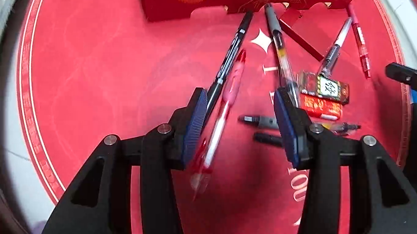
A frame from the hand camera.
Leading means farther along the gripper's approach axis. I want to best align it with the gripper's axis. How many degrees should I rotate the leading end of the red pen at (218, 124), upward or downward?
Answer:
Turn it down by 41°
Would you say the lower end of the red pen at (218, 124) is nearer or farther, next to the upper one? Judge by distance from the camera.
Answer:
Nearer
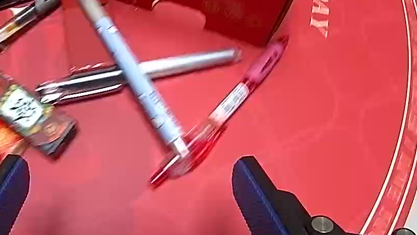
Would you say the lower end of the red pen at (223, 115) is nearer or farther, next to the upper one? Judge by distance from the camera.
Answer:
Nearer
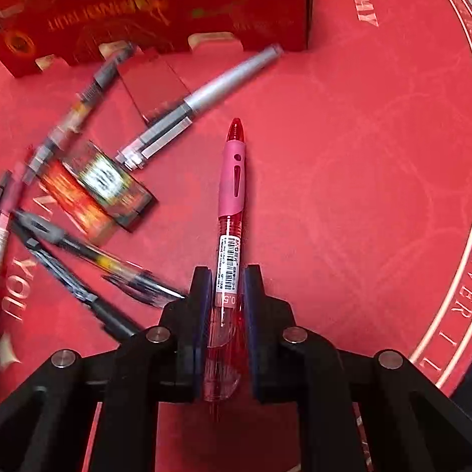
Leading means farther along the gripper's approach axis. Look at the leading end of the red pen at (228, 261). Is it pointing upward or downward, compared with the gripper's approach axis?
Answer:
Up
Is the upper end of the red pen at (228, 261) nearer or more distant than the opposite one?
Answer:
More distant
